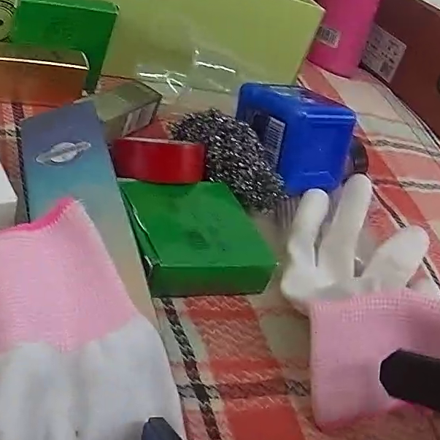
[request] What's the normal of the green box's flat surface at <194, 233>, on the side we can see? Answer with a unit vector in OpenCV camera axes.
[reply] (0.36, -0.74, -0.57)
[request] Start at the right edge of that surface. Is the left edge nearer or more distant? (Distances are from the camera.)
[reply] Nearer
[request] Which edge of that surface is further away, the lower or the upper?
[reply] The upper edge
